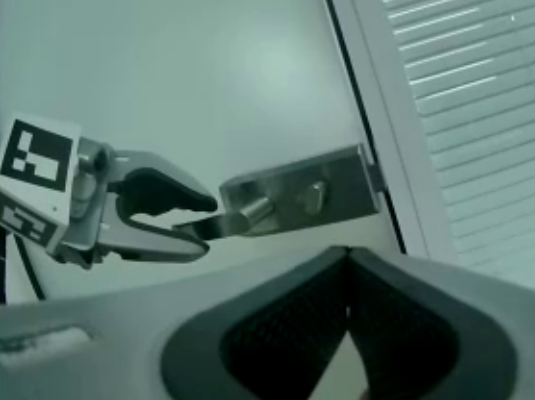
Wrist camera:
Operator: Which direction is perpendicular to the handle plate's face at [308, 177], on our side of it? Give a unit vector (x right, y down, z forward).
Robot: [-0.44, 0.29, -0.85]
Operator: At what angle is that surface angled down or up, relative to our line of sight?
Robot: down by 14 deg
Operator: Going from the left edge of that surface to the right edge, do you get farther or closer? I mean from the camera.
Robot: closer
